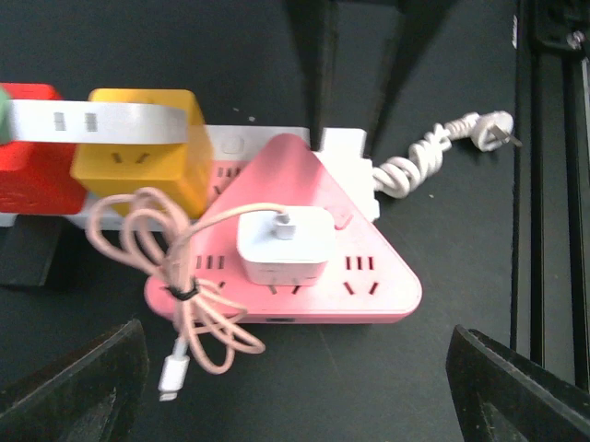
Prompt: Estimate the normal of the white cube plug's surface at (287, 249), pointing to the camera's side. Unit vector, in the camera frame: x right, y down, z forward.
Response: (0.02, -0.40, -0.92)

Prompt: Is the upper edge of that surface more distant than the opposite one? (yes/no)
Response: Yes.

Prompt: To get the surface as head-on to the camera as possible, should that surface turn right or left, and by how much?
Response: 0 degrees.

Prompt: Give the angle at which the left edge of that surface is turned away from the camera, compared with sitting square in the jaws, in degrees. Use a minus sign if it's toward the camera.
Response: -2

